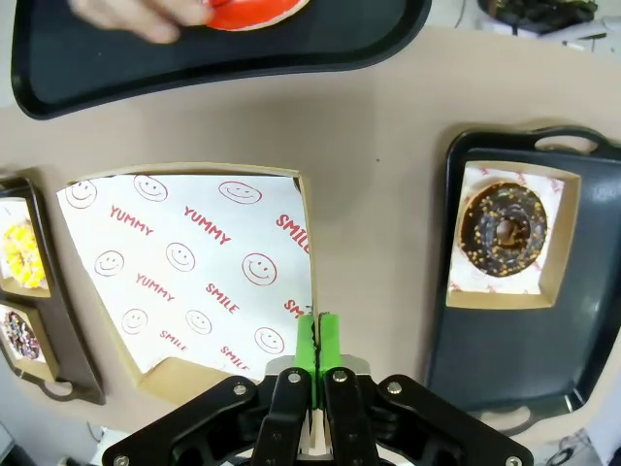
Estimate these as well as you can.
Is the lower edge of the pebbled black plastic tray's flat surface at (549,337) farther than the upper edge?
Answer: Yes.
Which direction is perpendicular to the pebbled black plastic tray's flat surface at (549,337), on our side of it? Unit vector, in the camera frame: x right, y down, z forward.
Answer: (-0.09, 0.32, -0.94)
